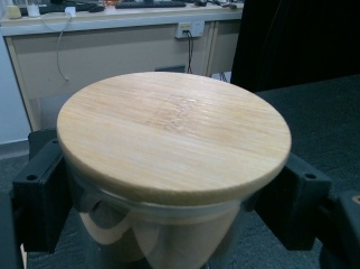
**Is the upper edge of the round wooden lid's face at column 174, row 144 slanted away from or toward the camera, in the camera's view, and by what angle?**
away by 51 degrees

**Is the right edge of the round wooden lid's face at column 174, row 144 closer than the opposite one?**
no

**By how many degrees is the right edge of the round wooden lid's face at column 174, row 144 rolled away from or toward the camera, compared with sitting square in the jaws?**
away by 1 degree

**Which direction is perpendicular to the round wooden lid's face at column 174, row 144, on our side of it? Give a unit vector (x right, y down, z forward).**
[0.13, -0.80, -0.59]

